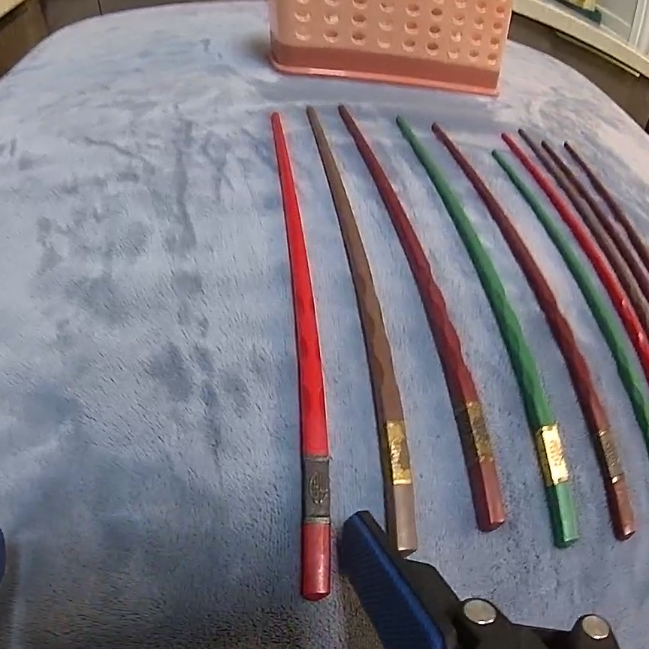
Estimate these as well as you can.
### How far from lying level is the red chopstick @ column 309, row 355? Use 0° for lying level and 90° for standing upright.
0°

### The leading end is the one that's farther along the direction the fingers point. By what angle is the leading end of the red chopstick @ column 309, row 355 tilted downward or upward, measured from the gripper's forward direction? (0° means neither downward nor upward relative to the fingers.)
upward by 45°

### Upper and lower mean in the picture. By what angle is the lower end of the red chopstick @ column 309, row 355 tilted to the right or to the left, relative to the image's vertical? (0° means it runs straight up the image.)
to the right by 5°

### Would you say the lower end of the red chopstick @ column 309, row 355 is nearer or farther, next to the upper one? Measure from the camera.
nearer

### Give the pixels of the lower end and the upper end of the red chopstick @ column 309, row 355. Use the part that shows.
column 316, row 600 and column 273, row 113

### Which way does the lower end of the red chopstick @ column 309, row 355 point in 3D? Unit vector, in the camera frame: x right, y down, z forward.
x=0.10, y=0.79, z=-0.60

